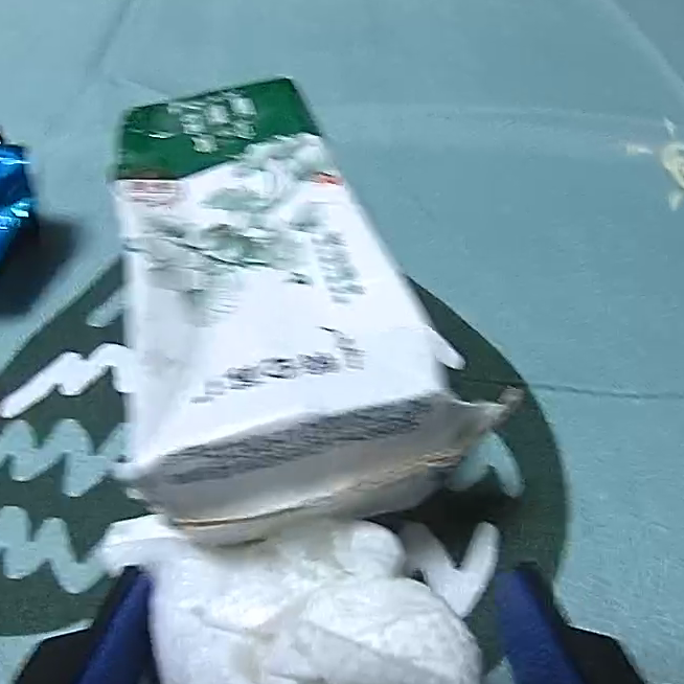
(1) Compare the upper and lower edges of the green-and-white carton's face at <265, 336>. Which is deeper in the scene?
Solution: Upper
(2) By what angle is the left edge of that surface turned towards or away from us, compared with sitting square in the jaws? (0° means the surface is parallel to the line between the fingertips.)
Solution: 3 degrees away
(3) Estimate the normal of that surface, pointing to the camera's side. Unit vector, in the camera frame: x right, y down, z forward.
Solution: x=-0.03, y=-0.68, z=-0.73
